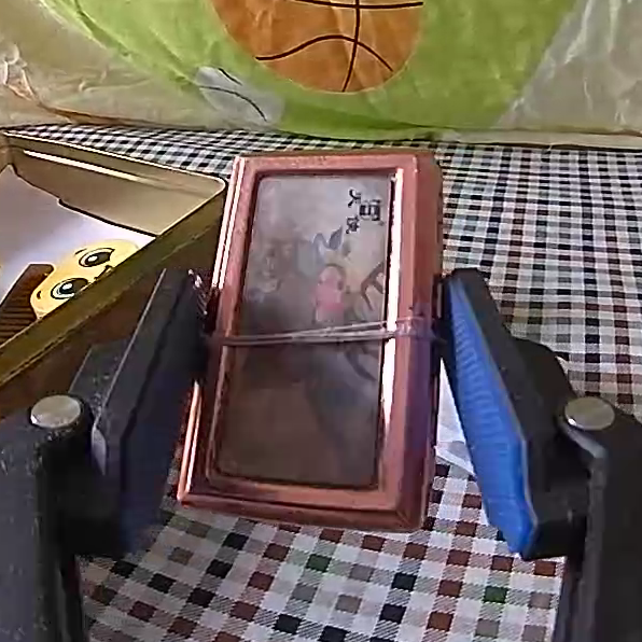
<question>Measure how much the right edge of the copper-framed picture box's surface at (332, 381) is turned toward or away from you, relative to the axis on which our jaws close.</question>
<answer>toward me by 12 deg</answer>
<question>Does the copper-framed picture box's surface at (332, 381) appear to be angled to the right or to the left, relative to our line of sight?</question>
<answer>to the left</answer>
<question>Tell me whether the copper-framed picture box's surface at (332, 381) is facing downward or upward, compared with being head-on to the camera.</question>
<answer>upward</answer>
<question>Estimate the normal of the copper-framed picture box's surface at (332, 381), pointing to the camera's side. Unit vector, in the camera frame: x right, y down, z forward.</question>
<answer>(-0.19, -0.30, -0.93)</answer>
